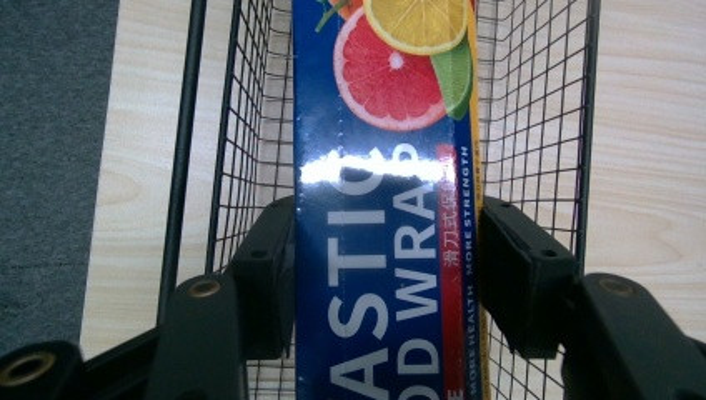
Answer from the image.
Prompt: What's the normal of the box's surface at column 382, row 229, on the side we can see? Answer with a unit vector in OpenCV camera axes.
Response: x=-0.02, y=-0.10, z=-1.00

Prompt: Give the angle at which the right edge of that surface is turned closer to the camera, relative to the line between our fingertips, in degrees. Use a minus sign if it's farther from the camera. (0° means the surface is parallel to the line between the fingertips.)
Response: 1

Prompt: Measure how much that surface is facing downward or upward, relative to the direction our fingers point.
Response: Up by 23 deg.

